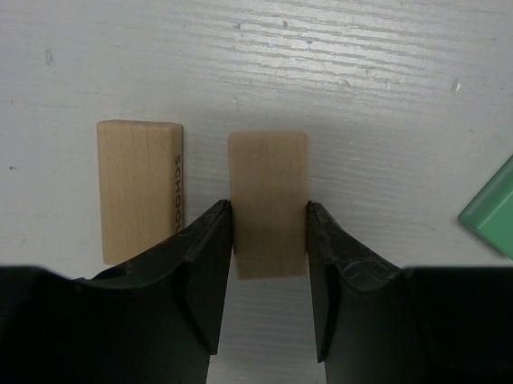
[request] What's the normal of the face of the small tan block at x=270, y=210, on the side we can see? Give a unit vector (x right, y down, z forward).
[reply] x=-0.06, y=0.27, z=-0.96
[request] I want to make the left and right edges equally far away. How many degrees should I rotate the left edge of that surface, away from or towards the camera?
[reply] Turn it 1° towards the camera.
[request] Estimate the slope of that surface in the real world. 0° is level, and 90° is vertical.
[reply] 3°.
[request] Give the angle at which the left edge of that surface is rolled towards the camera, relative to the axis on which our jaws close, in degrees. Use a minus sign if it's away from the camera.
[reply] 1
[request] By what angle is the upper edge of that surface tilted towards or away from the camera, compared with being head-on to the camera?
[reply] 19° towards the camera.
